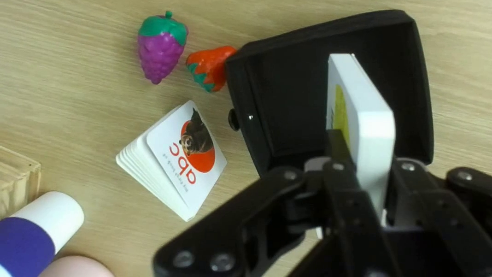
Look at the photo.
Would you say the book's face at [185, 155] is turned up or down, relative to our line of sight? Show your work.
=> Normal (right, down, forward): [0.86, -0.30, -0.42]
Result: up
